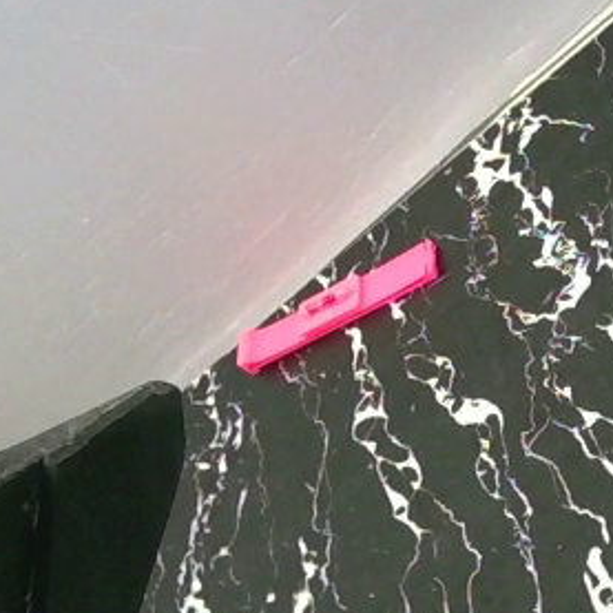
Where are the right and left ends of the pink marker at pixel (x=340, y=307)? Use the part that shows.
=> (x=442, y=254) and (x=235, y=362)
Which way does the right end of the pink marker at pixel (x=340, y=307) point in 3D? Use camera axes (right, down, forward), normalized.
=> [0.73, -0.40, -0.55]
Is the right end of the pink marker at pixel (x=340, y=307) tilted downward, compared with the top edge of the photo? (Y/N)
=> N
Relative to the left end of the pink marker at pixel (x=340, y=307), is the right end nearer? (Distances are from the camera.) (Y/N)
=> Y
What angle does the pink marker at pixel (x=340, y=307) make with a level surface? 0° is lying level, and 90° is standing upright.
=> 2°
